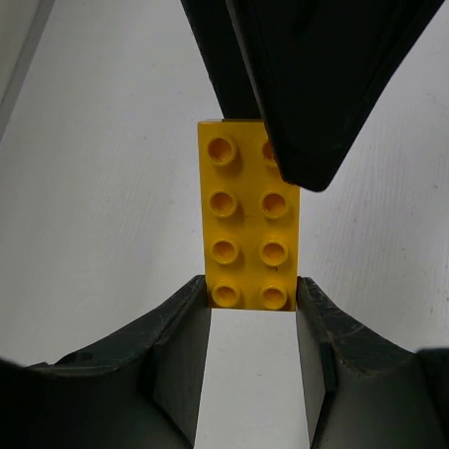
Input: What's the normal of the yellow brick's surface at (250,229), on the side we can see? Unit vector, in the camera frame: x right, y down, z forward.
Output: x=-0.16, y=0.31, z=-0.94
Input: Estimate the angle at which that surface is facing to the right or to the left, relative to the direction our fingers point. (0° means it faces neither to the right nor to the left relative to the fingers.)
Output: To the left by 4 degrees
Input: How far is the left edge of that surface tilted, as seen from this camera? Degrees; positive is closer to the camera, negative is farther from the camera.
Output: -6
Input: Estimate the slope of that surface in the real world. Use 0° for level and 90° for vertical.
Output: 33 degrees
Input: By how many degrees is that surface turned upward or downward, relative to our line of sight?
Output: Downward by 19 degrees
